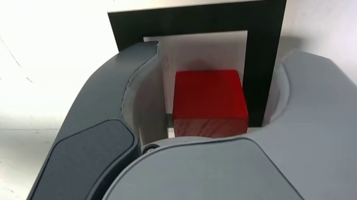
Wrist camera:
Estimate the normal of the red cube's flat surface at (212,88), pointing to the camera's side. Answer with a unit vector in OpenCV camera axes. [-0.04, -0.75, -0.66]
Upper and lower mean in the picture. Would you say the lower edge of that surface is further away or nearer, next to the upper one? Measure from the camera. Nearer.
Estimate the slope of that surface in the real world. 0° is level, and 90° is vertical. 85°.
